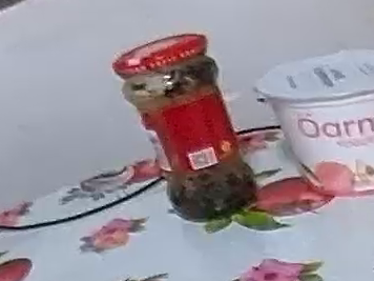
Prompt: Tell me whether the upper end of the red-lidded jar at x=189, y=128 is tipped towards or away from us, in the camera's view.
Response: towards

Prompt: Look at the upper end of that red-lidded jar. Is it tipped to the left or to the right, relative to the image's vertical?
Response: left

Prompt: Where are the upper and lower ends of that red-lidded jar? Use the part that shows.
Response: x=152, y=41 and x=224, y=217

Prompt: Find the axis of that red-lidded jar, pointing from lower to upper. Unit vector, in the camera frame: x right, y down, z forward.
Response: x=-0.33, y=-0.88, z=-0.33

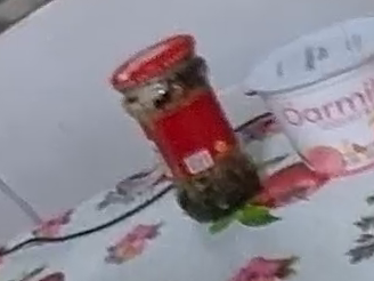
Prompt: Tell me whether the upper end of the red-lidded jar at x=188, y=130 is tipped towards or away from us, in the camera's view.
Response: towards

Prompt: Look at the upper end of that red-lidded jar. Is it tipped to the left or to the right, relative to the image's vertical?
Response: left

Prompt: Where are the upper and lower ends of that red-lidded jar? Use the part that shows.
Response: x=149, y=46 and x=229, y=213

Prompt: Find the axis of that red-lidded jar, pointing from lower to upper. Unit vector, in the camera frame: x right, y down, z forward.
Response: x=-0.42, y=-0.85, z=-0.33

